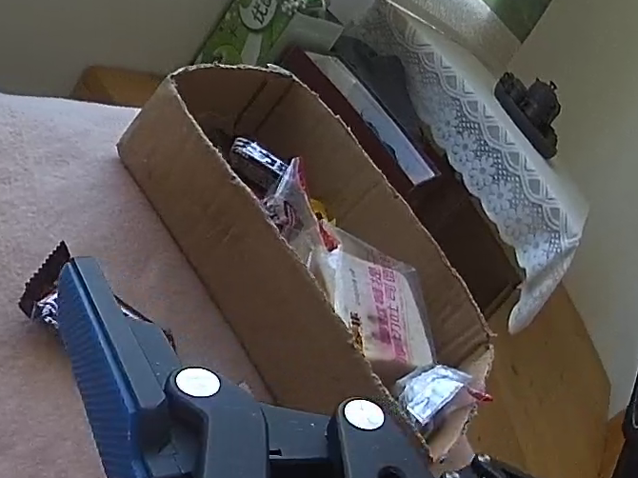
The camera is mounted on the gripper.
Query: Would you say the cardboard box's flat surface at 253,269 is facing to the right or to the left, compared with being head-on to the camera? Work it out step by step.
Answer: Normal (right, down, forward): x=-0.53, y=0.30, z=-0.79
Result: Left.
